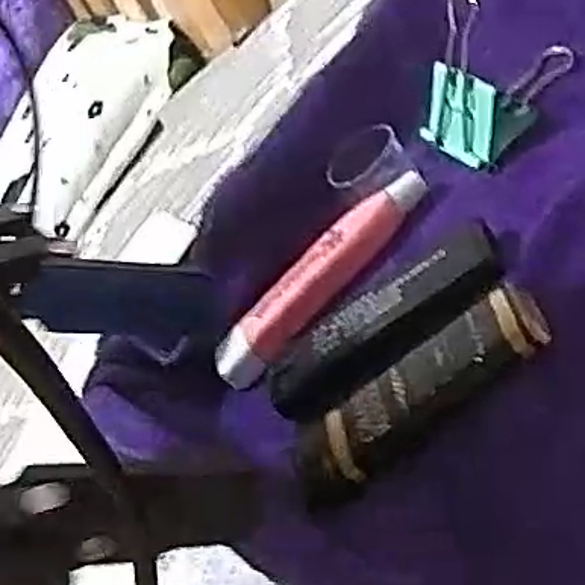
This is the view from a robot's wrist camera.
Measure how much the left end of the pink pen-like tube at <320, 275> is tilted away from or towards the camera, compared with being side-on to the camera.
Away by 3 degrees

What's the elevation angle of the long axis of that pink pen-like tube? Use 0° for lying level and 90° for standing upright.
3 degrees

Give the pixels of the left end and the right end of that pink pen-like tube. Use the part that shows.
<222, 377> and <423, 178>

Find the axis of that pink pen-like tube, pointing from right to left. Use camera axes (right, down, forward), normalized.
[-0.74, 0.67, 0.09]

